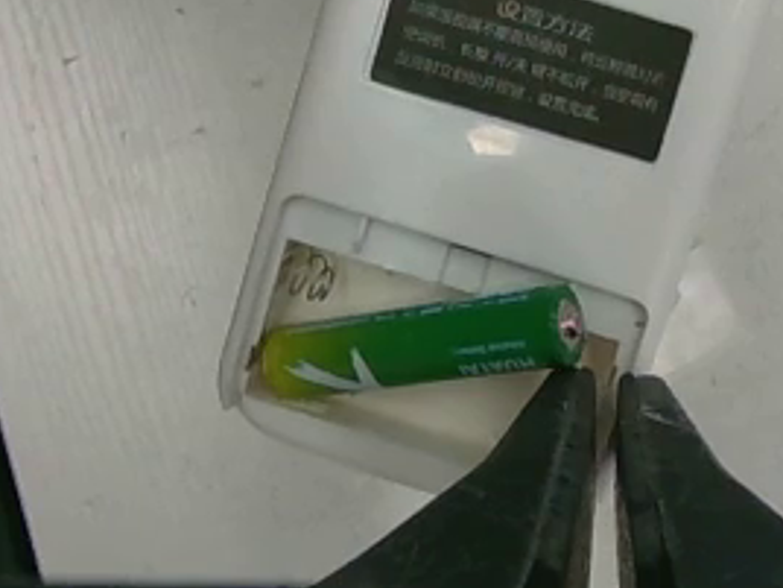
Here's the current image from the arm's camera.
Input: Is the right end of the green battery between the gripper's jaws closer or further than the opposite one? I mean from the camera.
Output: closer
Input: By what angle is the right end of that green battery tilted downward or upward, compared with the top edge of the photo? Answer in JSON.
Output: {"direction": "up", "degrees": 9}
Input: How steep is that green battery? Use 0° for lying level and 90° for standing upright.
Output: 23°
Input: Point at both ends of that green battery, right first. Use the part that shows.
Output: column 583, row 322 and column 261, row 372
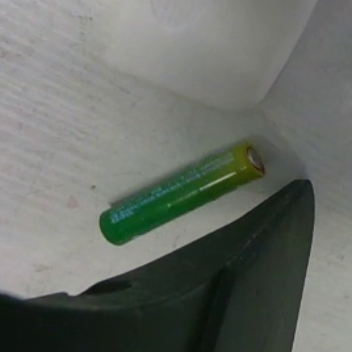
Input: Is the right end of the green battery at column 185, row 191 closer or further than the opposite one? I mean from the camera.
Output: closer
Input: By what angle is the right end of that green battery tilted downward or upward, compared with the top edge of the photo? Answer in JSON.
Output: {"direction": "up", "degrees": 27}
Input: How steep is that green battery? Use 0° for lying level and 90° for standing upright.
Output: 3°
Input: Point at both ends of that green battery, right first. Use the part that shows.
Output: column 259, row 153 and column 102, row 233
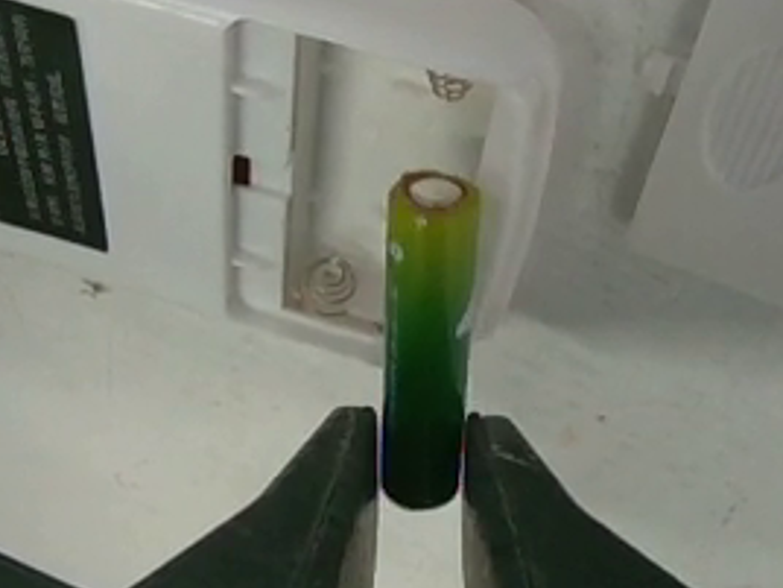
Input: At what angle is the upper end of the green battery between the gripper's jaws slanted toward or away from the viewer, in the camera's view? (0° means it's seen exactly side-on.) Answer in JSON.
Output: {"direction": "toward", "degrees": 36}
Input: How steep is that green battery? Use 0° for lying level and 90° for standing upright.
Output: 14°
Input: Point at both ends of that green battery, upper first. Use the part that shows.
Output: column 437, row 171 and column 417, row 508
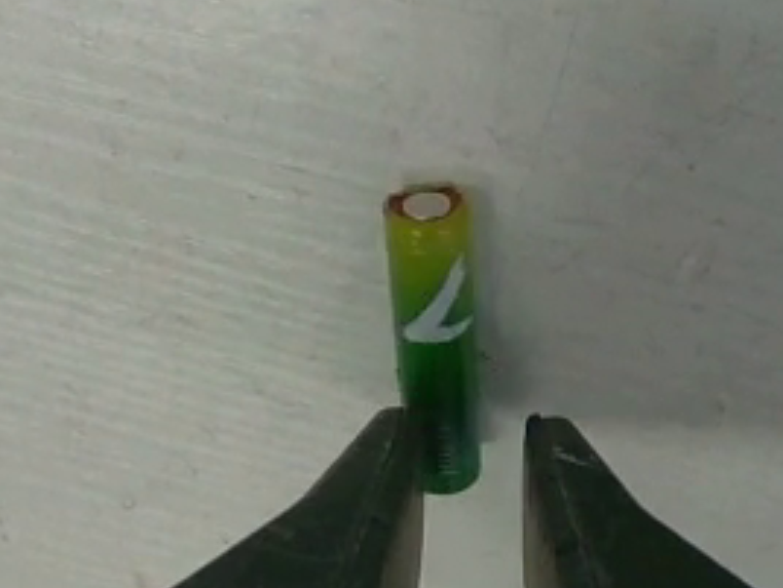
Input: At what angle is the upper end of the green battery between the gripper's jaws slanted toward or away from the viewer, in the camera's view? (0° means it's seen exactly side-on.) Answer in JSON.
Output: {"direction": "toward", "degrees": 37}
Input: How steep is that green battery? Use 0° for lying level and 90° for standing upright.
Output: 1°
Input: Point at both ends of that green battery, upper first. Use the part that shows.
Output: column 421, row 185 and column 452, row 493
